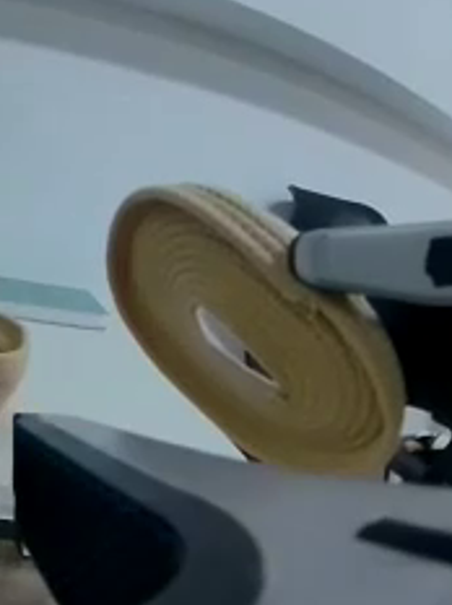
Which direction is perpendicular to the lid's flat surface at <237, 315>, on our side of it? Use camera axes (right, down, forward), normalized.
[-0.59, 0.46, -0.67]
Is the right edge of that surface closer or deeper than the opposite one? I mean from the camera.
closer
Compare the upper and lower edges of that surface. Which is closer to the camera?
upper
